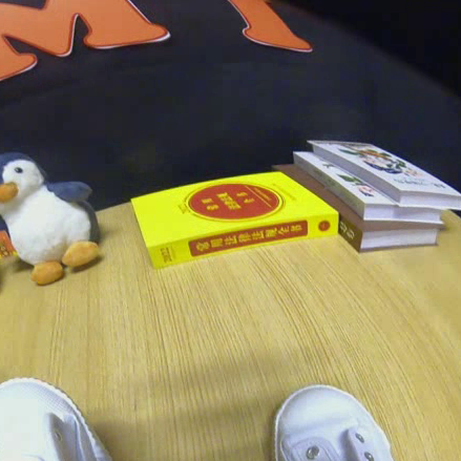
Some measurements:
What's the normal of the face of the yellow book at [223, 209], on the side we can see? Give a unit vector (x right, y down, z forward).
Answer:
(-0.10, -0.84, -0.53)
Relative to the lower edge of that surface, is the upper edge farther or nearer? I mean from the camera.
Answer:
farther
